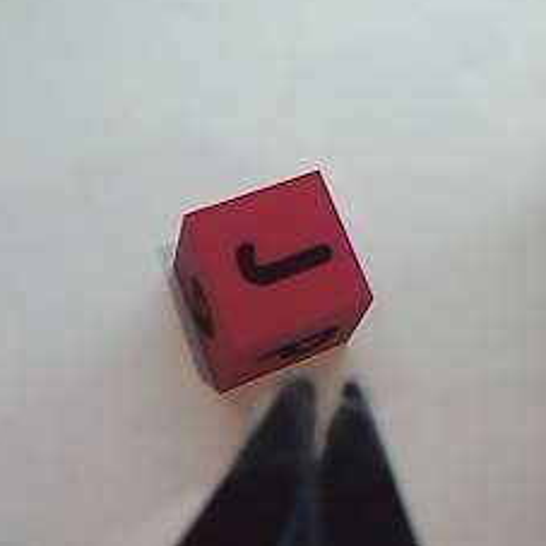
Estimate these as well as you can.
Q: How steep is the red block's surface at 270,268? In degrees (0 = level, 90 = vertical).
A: 5°.
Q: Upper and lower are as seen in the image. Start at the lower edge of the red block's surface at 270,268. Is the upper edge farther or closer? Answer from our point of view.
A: Farther.
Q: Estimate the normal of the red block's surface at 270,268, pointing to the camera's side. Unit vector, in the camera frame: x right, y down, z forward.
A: (0.13, -0.24, -0.96)
